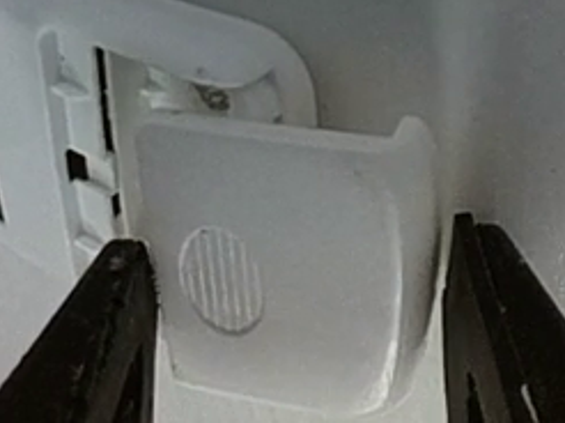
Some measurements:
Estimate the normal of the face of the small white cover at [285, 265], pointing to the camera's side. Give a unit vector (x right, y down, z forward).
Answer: [-0.27, 0.50, -0.82]
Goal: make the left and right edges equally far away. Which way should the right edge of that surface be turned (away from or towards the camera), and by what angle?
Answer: turn it away from the camera by 19 degrees
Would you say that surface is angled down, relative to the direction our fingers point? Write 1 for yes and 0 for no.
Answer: 0
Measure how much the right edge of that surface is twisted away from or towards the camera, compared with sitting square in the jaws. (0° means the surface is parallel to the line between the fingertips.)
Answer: towards the camera by 15 degrees
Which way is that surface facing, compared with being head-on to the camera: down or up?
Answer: down
